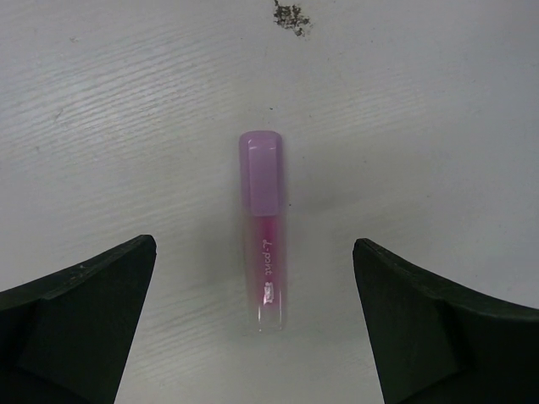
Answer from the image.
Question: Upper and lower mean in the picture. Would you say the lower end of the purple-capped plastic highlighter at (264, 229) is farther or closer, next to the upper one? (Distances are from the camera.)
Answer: Farther

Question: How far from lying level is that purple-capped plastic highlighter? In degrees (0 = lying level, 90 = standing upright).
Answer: 4°

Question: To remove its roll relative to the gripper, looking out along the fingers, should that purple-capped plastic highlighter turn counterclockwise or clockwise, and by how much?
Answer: Turn it 4° CW

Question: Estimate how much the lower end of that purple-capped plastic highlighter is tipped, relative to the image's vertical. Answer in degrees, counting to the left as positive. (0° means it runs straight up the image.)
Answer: -3

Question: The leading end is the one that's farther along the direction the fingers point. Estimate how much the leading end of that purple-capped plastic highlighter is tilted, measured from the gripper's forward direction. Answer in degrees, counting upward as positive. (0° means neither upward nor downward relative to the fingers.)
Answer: 54

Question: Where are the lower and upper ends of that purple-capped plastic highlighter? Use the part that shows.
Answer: (270, 331) and (259, 131)

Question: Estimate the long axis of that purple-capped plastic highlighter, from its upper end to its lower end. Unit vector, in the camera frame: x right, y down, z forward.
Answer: [0.04, 0.97, 0.25]

